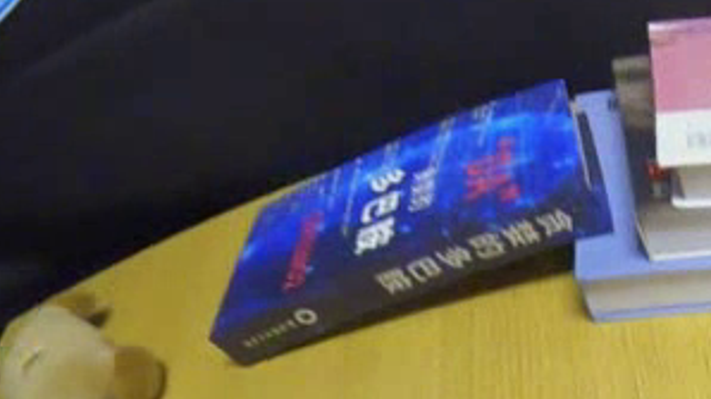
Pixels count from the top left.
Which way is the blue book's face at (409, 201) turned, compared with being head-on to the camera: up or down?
up
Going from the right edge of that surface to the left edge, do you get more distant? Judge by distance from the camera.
yes
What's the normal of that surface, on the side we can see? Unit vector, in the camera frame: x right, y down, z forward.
[-0.59, -0.70, -0.40]
